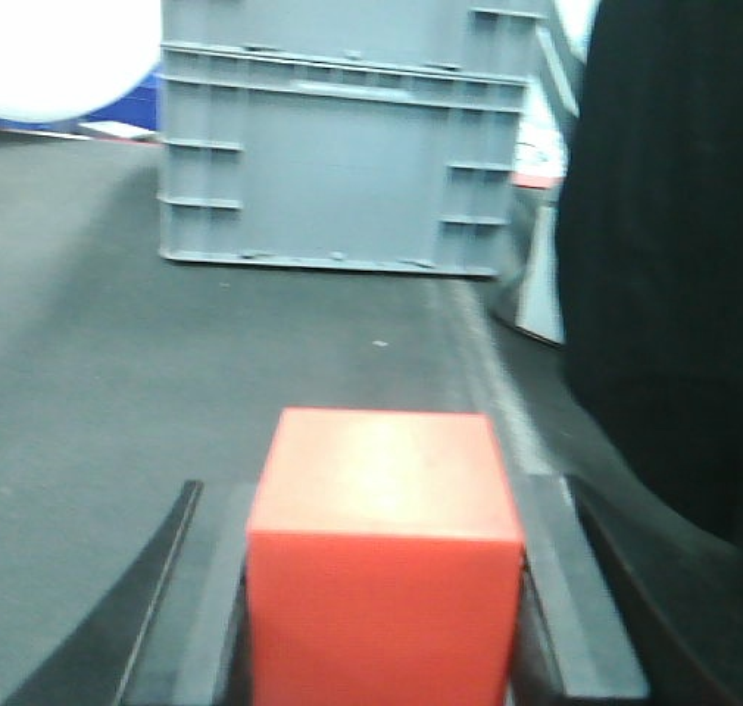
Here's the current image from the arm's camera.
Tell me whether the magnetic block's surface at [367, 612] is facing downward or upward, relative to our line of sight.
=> Downward.
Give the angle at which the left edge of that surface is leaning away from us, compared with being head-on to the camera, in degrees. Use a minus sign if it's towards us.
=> -1
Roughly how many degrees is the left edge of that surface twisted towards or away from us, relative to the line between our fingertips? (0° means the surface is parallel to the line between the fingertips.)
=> 0 degrees.
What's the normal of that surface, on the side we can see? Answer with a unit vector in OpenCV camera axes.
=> x=0.02, y=0.32, z=-0.95
